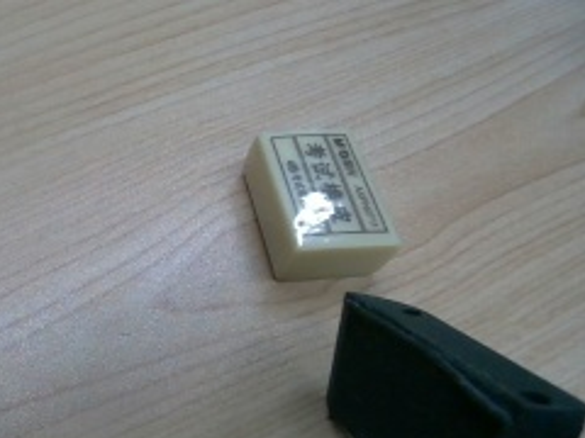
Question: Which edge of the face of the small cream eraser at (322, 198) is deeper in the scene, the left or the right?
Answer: The right edge

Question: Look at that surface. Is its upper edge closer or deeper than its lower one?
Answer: Deeper

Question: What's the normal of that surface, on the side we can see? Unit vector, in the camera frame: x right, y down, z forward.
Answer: (0.29, -0.56, -0.77)

